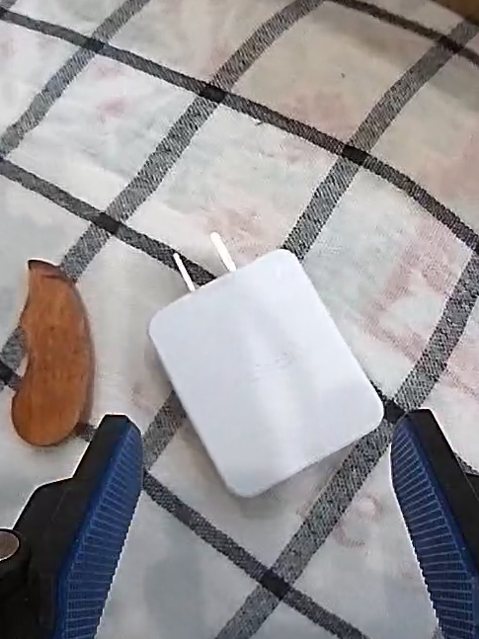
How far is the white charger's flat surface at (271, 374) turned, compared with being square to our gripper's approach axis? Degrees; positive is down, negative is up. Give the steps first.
Normal (right, down, forward): x=-0.07, y=-0.22, z=-0.97
Fingers: x=0.04, y=-0.33, z=0.94
Result: -32

